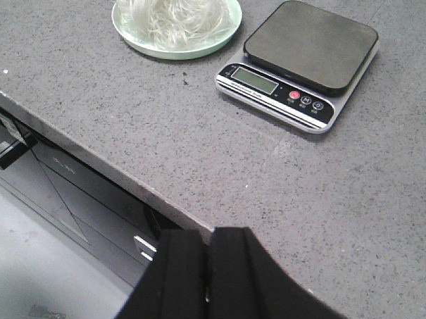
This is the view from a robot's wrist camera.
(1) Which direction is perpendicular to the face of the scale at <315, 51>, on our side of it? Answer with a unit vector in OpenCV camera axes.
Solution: [0.05, -0.57, -0.82]
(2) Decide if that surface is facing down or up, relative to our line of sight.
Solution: up
